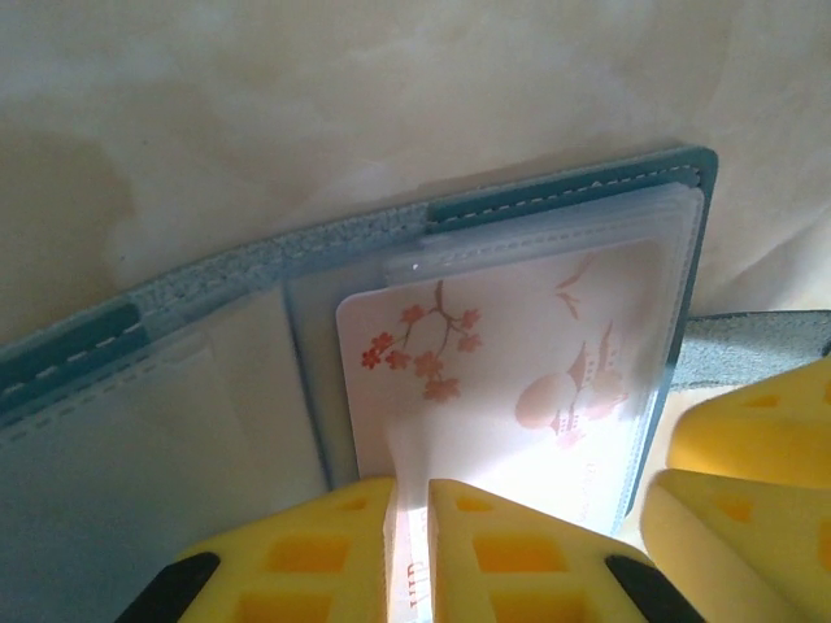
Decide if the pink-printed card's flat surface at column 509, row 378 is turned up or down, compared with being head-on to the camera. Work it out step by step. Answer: Normal (right, down, forward): [0.39, 0.41, -0.82]
Result: down
